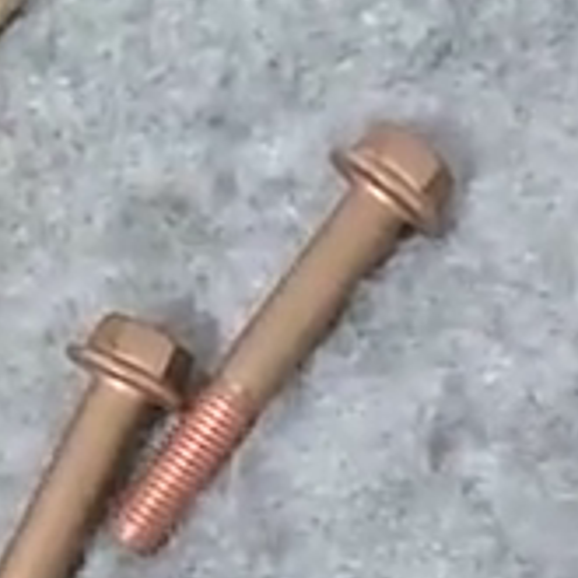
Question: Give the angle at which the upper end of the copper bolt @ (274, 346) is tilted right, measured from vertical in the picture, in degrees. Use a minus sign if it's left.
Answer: 36

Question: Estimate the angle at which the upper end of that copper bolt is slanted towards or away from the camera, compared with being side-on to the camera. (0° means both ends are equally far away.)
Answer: 3 degrees away

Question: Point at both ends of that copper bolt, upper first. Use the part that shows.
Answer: (423, 139) and (128, 548)

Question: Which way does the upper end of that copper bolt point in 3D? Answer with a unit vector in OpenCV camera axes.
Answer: x=0.59, y=-0.80, z=0.09

